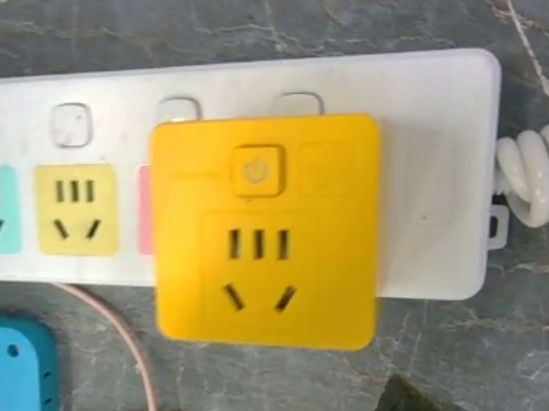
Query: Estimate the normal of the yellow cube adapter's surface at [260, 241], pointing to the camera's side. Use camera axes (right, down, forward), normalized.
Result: (-0.19, 0.09, -0.98)
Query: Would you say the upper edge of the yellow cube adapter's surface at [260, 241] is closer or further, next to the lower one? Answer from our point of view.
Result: closer
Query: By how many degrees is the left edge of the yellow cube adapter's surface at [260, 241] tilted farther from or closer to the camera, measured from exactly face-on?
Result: farther by 12°
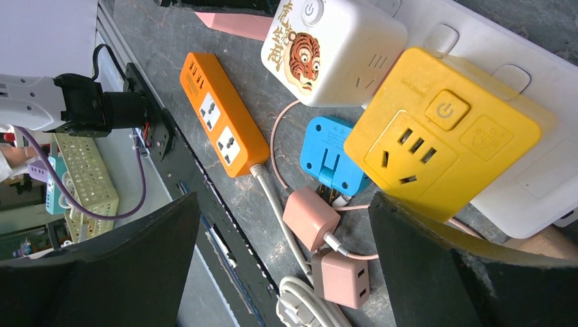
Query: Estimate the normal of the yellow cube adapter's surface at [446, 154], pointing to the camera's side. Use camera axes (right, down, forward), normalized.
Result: (-0.70, 0.17, -0.69)
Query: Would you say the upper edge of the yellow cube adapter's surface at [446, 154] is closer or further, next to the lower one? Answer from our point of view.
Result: closer
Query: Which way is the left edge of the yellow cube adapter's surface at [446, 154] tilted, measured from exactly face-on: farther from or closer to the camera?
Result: farther
